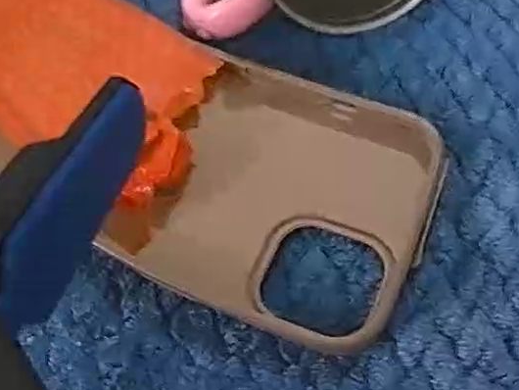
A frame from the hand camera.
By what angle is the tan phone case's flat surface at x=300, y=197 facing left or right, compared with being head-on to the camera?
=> 4 degrees left.
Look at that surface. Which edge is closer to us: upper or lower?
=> Lower.
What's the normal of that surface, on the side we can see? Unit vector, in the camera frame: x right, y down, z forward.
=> (-0.12, -0.39, -0.91)
